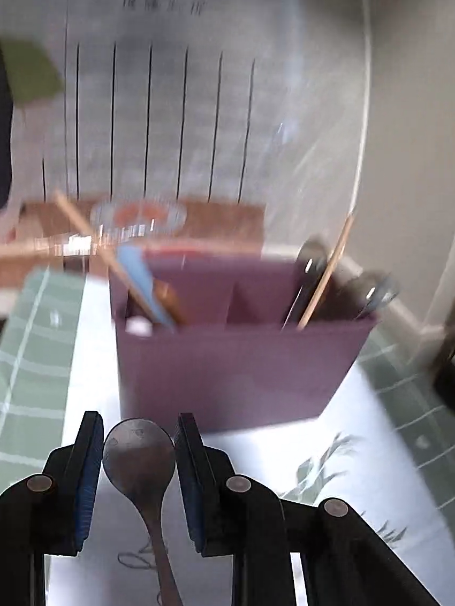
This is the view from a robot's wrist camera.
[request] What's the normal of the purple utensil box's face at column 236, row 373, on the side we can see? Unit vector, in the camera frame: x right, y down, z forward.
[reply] (0.31, 0.53, -0.79)
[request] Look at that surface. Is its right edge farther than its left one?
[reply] Yes.
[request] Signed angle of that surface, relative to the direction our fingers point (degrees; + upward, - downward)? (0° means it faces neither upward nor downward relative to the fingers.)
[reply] -22
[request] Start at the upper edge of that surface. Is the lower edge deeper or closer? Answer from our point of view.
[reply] Deeper.
